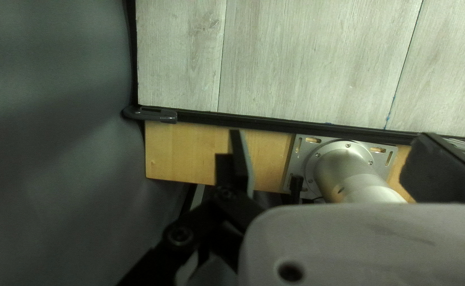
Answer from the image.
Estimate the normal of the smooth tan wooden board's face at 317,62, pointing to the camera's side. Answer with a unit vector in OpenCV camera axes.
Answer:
[-0.04, 0.34, -0.94]
